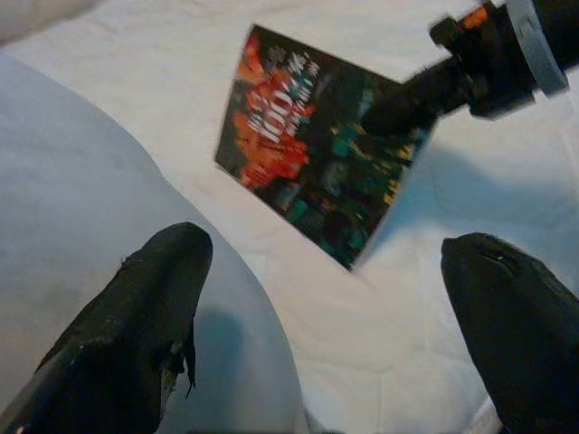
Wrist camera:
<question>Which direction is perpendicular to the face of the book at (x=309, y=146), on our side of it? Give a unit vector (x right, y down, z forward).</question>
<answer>[-0.65, 0.15, -0.74]</answer>
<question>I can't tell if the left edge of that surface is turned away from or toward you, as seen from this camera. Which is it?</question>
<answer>Away.</answer>
